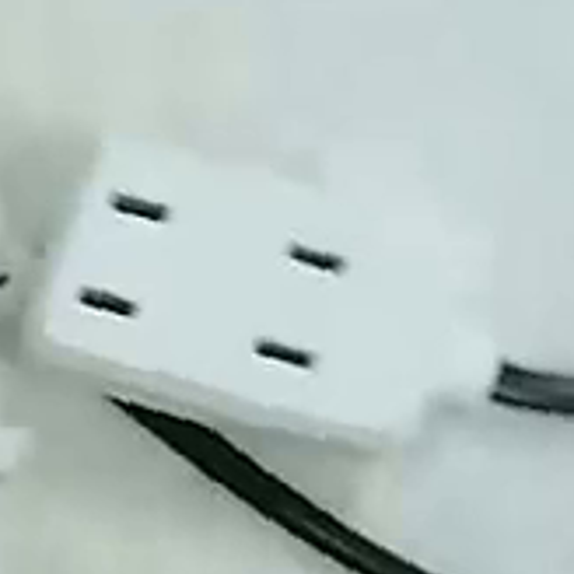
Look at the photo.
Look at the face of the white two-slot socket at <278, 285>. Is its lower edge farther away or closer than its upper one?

Closer

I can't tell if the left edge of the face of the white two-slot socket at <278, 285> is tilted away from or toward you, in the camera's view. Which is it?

Toward

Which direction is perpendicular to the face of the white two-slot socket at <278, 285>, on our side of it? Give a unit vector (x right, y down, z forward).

[0.15, -0.21, -0.97]

